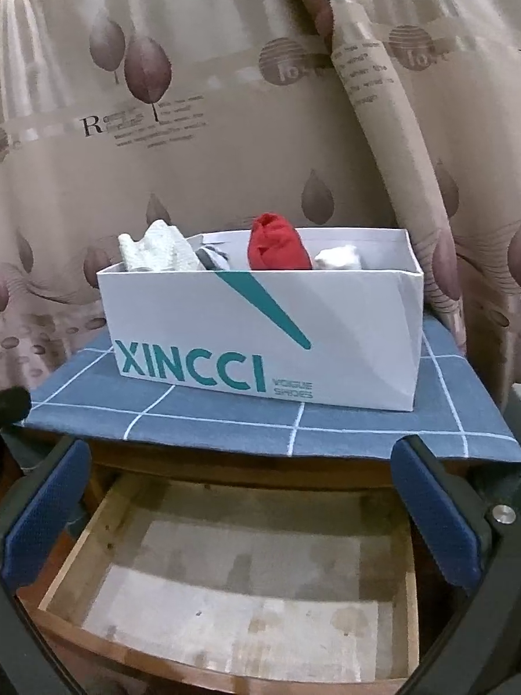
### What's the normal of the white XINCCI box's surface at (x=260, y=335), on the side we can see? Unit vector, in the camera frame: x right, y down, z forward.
x=-0.35, y=0.47, z=-0.81

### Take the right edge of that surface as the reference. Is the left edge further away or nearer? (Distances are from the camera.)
further away

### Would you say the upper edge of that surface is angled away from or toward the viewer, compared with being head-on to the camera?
toward the viewer

